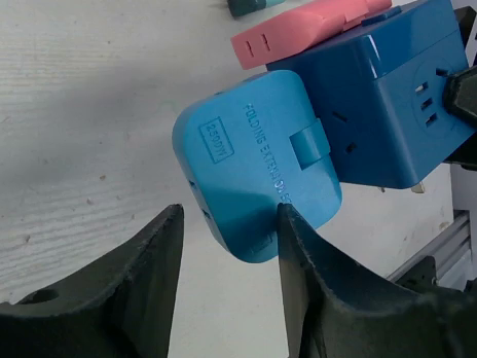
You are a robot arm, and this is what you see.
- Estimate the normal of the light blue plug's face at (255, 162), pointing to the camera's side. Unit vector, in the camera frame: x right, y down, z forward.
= (0.42, 0.09, -0.90)
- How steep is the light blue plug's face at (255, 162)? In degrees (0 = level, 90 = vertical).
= 20 deg
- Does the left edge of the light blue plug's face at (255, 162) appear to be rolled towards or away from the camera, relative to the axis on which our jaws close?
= towards
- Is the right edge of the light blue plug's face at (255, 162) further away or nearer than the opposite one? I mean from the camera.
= further away
